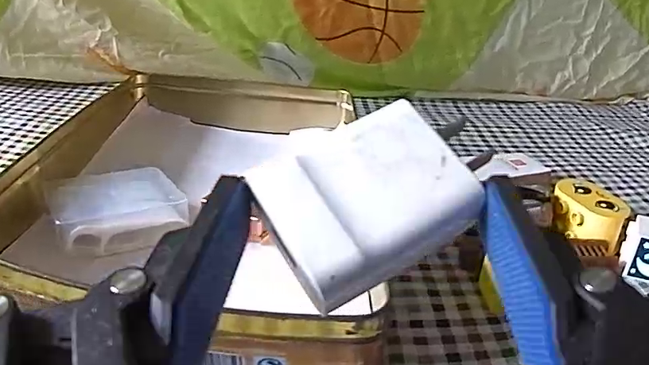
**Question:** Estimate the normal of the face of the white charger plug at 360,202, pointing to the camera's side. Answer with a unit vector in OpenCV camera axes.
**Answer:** [0.02, -0.50, -0.87]

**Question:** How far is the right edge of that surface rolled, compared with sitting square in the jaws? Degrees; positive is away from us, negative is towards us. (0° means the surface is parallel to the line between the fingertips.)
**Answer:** 4

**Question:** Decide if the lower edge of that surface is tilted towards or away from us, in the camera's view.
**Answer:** towards us

